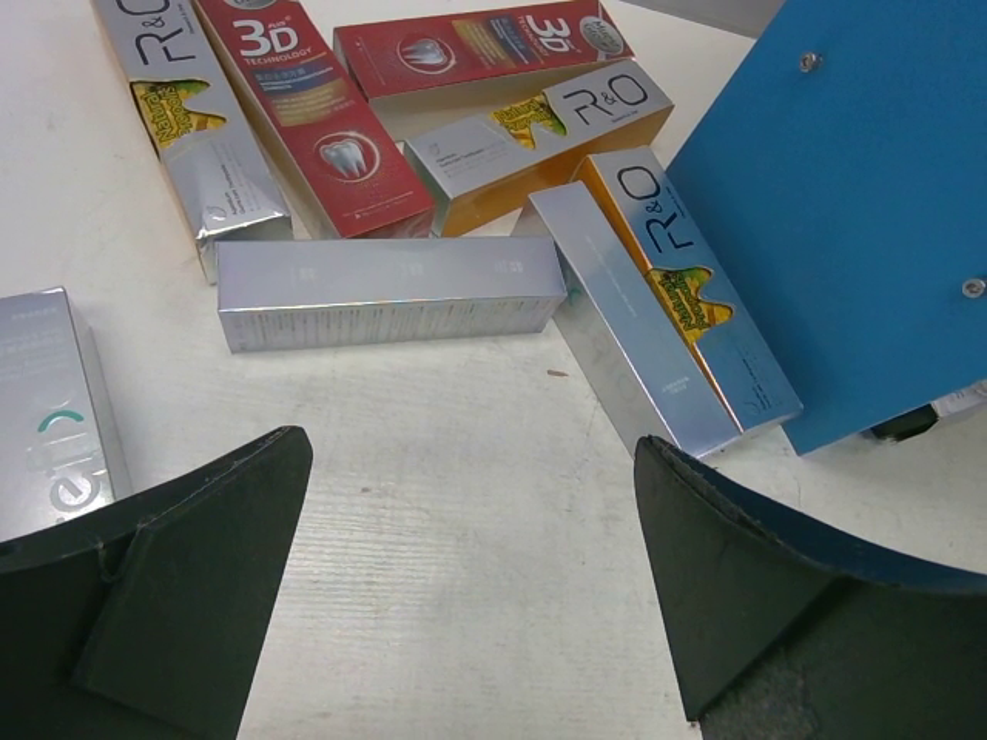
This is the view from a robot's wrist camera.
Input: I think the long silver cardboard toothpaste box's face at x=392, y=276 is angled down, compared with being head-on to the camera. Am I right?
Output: No
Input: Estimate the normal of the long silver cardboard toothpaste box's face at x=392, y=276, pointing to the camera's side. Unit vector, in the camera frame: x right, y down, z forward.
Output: (0.25, -0.38, -0.89)
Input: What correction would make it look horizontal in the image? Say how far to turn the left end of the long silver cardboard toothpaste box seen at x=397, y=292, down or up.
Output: Turn it 3 degrees up
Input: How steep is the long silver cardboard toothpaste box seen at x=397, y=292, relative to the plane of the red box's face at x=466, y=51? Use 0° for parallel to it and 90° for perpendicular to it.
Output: 1 degree
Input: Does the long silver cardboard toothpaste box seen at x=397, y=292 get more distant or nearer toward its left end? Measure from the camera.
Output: Nearer
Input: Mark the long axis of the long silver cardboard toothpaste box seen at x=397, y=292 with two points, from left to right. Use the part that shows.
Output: x=218, y=301 and x=564, y=283
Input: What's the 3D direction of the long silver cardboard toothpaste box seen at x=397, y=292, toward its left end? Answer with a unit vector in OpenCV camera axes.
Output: (-0.95, 0.09, -0.29)
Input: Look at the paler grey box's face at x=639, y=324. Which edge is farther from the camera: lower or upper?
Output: The upper edge
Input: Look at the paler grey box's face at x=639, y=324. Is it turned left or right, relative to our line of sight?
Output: Right
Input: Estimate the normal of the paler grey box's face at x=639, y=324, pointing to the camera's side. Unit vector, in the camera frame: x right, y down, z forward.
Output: (0.23, -0.41, -0.88)
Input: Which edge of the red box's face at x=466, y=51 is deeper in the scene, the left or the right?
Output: The right edge
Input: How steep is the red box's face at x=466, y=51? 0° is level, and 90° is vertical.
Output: 0 degrees
